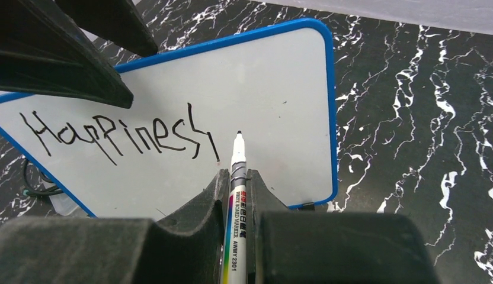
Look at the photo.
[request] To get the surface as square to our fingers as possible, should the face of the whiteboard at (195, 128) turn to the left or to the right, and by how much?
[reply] turn it 1° left
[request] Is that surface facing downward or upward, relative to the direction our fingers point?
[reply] up
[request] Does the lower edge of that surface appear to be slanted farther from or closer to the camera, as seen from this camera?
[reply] farther
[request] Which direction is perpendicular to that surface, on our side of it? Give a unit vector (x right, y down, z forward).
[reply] x=0.02, y=0.65, z=-0.76
